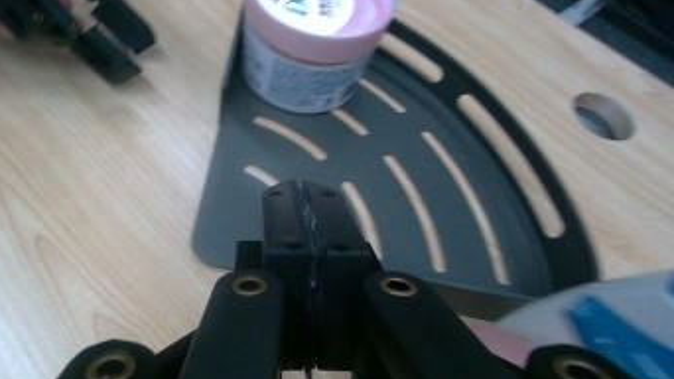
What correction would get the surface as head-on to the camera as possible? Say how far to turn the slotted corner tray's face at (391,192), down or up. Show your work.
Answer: Normal (right, down, forward): x=0.27, y=-0.49, z=-0.83
Result: turn it down by 31°
